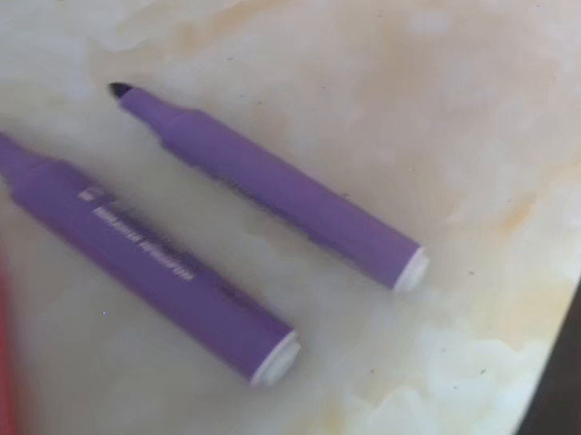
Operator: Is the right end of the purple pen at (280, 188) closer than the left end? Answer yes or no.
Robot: Yes.
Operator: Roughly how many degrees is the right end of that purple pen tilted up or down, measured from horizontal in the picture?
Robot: 31° down.
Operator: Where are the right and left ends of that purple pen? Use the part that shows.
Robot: (423, 275) and (111, 84)
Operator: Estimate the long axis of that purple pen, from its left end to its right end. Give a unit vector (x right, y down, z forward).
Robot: (0.79, 0.56, -0.25)
